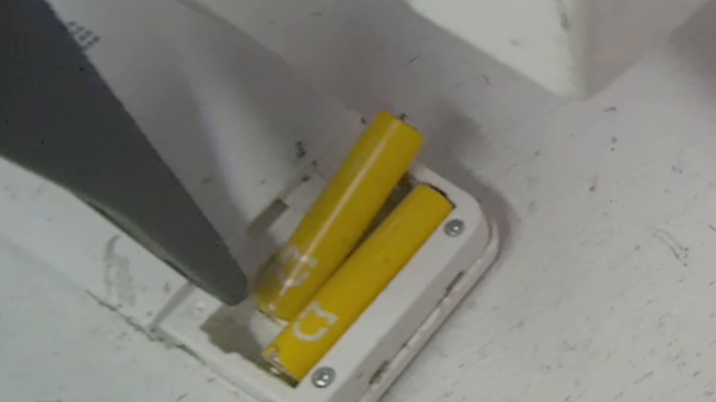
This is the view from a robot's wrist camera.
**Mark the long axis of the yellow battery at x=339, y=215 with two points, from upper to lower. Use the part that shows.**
x=406, y=123 and x=267, y=314

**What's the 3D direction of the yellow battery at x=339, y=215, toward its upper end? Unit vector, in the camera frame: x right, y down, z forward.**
[0.56, -0.82, 0.04]

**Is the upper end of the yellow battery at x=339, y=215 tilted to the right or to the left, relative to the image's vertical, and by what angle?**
36 degrees right.

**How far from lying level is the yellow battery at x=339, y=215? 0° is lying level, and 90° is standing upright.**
15 degrees.

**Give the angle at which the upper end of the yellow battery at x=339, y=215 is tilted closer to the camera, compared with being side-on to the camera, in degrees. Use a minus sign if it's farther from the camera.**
-1

